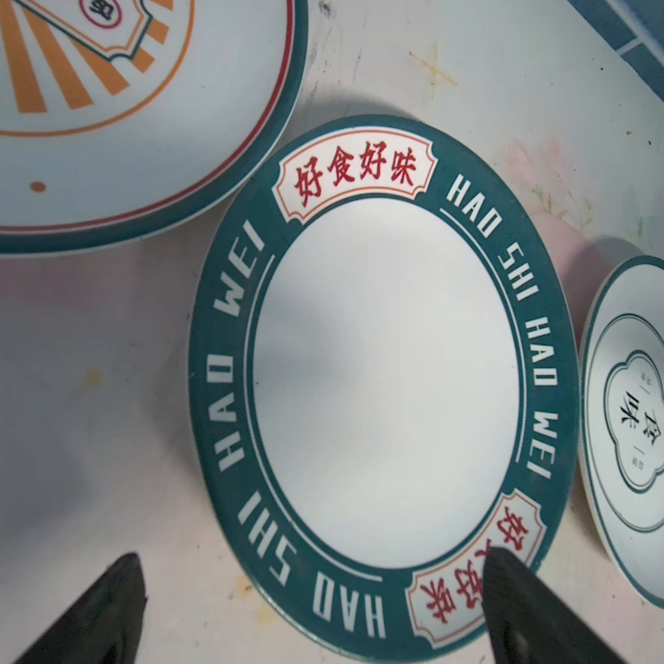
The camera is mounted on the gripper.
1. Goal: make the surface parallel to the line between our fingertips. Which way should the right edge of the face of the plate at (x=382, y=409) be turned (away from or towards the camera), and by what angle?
Turn it 28 degrees towards the camera
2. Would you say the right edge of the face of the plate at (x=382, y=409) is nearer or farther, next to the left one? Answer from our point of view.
Farther
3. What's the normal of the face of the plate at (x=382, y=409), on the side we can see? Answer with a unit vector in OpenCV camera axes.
(0.51, -0.10, -0.85)
